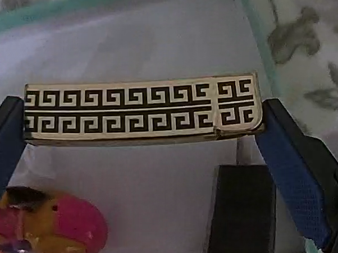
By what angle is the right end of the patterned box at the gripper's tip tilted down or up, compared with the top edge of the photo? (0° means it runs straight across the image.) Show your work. Ends: right (262,102); left (22,117)
Result: Up by 3 deg.
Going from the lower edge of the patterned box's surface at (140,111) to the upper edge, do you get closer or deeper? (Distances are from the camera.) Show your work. Normal (right, down, forward): x=0.04, y=-0.27, z=-0.96
Result: Deeper.
